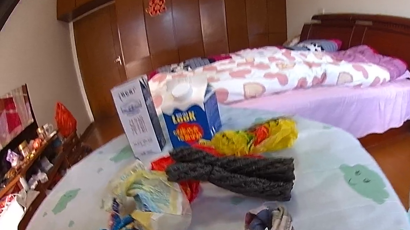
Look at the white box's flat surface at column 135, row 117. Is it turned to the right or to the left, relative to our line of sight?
to the left
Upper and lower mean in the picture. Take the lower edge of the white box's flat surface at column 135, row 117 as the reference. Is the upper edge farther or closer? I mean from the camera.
closer
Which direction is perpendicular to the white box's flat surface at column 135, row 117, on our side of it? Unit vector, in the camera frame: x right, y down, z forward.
[-0.10, 0.33, -0.94]
